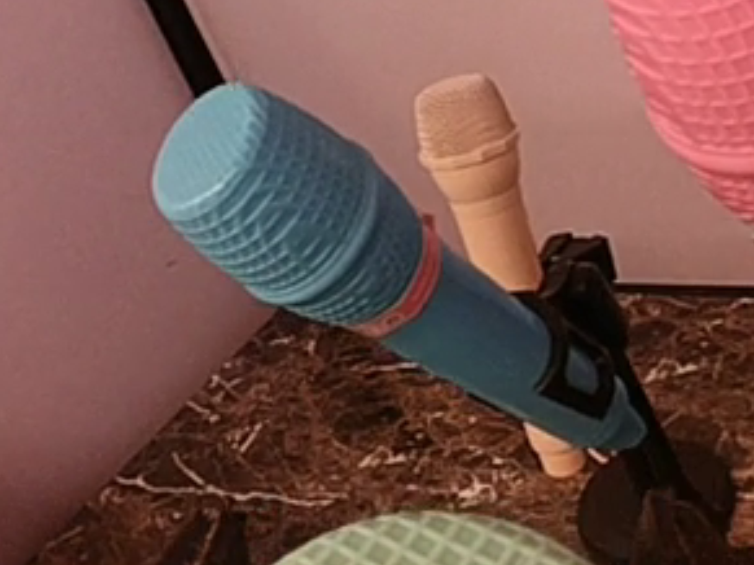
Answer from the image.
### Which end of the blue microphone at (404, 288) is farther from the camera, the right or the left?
the right end

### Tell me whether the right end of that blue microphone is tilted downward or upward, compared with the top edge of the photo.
downward

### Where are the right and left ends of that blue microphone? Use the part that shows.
(643, 437) and (172, 129)

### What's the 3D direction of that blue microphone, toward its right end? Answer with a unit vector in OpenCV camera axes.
(0.59, 0.38, 0.71)

